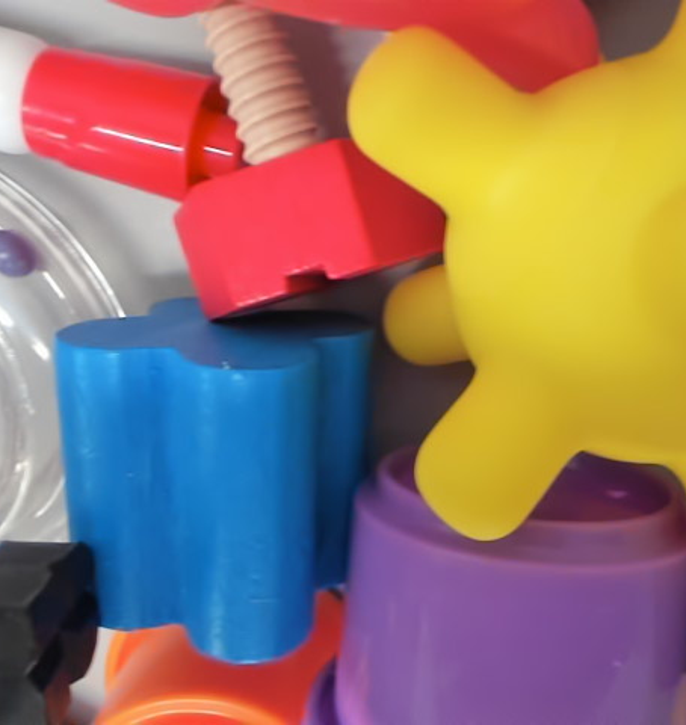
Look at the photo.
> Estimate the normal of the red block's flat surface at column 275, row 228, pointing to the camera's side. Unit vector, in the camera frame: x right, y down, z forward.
(-0.31, 0.10, -0.95)
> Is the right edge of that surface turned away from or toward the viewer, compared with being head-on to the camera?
toward the viewer
